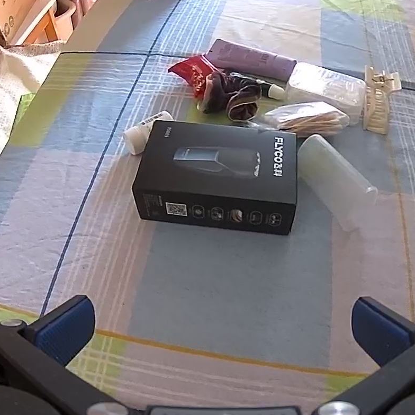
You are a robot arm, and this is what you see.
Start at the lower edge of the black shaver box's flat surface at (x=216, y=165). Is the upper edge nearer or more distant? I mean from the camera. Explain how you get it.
Normal (right, down, forward): x=-0.01, y=-0.56, z=-0.83
Result: more distant
